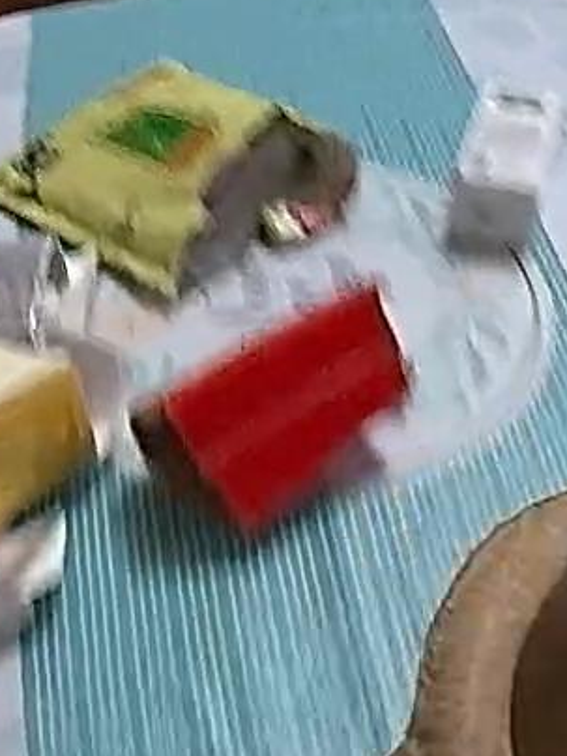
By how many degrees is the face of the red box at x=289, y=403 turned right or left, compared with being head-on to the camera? 23° right
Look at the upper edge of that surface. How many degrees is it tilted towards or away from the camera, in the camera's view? 3° towards the camera
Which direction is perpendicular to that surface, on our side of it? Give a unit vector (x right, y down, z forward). (0.39, 0.03, -0.92)
